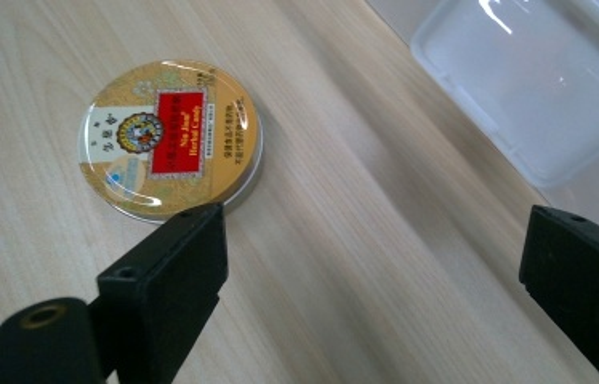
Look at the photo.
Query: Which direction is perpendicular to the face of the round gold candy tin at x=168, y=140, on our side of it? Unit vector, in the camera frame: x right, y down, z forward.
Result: [-0.04, -0.32, -0.95]
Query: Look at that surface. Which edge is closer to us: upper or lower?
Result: lower
